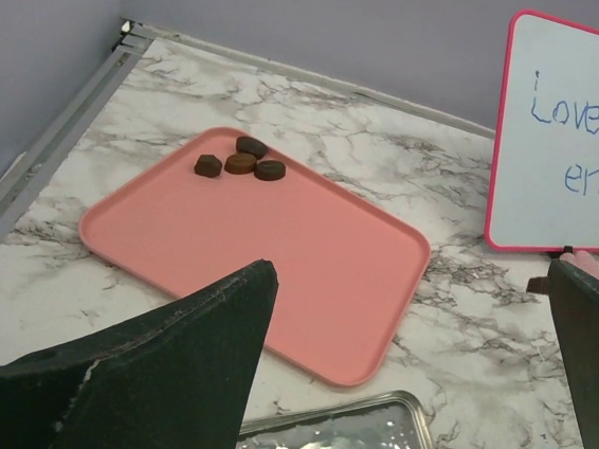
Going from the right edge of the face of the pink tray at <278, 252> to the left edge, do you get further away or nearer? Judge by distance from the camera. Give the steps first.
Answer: Normal (right, down, forward): [0.17, -0.62, -0.77]
Result: Nearer.
